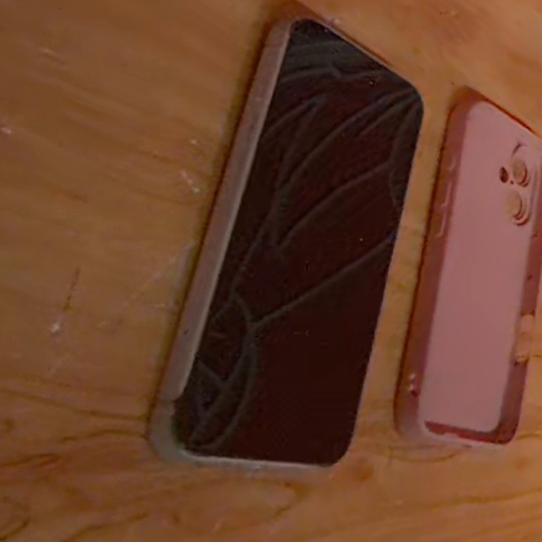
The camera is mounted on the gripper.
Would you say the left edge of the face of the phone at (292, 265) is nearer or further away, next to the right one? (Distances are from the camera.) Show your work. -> Normal (right, down, forward): (0.75, -0.07, -0.66)
Result: Nearer
